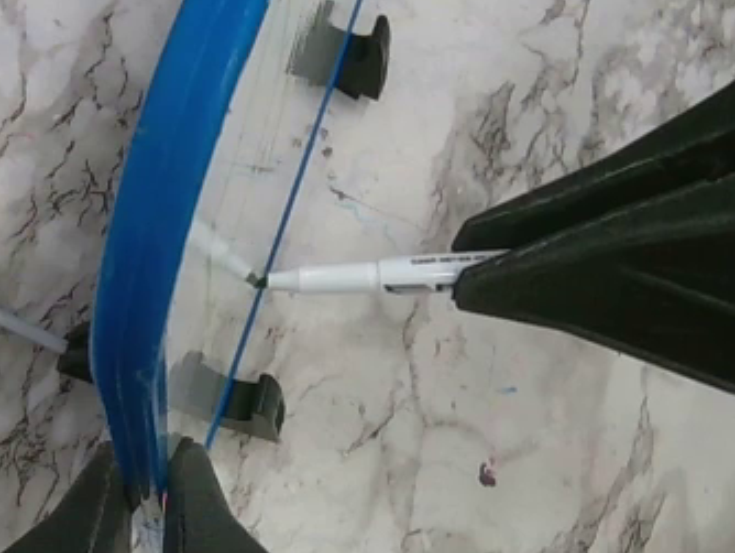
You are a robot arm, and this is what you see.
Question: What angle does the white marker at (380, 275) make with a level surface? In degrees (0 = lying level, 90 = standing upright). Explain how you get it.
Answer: Ends: left (264, 284); right (501, 265)
Axis, right to left (right, down, forward): (-1.00, 0.08, -0.01)
Up: (0.56, -0.25, -0.79)
Result: 35 degrees

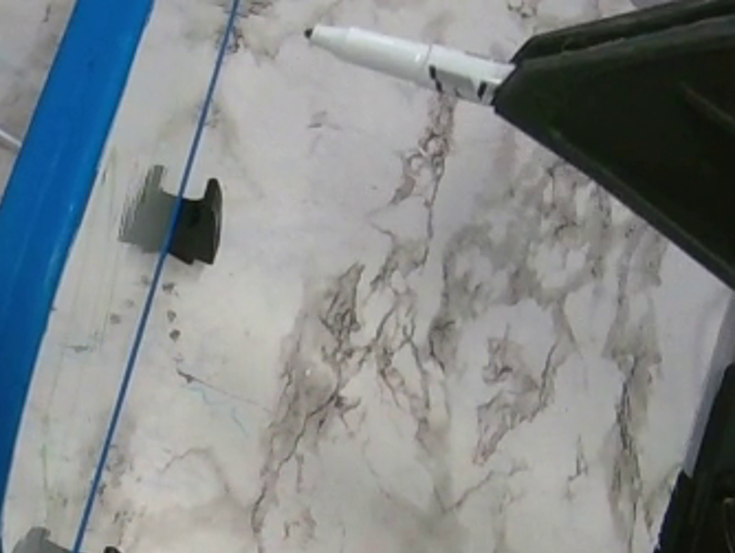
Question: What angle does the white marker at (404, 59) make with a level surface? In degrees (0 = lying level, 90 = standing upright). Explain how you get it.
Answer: Ends: left (306, 32); right (505, 86)
Axis, right to left (right, down, forward): (-0.94, -0.33, -0.11)
Up: (0.66, -0.40, -0.64)
Result: 25 degrees

